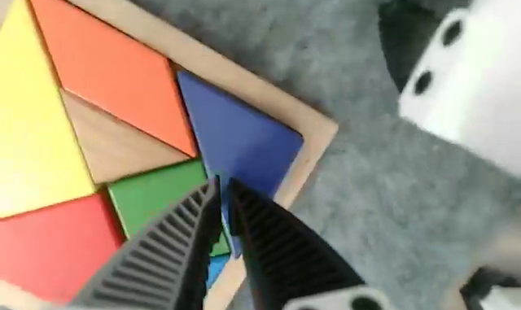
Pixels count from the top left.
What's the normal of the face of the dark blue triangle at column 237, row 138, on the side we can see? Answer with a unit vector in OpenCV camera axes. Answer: [0.01, 0.23, -0.97]
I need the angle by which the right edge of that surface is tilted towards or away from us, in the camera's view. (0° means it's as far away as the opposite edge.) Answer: towards us by 3 deg
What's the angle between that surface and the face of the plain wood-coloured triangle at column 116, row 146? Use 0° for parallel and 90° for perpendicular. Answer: 2 deg
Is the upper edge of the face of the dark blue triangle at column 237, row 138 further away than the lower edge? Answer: no
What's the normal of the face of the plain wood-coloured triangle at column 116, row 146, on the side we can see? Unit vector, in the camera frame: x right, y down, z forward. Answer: [0.04, 0.24, -0.97]
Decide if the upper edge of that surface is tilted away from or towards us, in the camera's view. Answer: towards us
